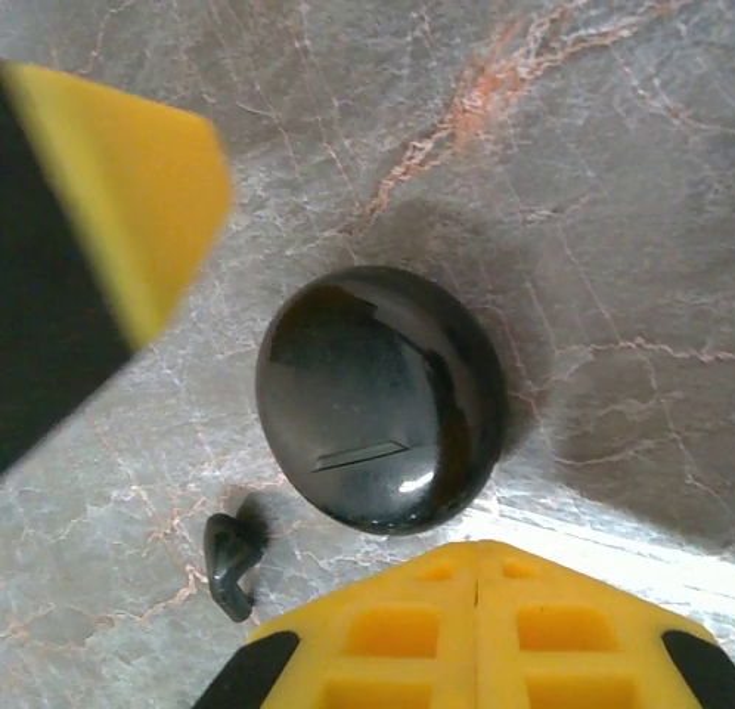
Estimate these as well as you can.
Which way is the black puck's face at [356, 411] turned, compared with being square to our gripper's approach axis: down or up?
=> up
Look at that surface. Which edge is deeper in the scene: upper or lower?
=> lower
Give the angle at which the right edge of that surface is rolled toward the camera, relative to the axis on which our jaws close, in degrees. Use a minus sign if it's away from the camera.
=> 23
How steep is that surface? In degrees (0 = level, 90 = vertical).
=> 4 degrees
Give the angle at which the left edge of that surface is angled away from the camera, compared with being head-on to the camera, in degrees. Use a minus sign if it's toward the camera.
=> 36
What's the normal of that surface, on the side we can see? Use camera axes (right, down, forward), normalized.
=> [-0.56, 0.19, -0.81]
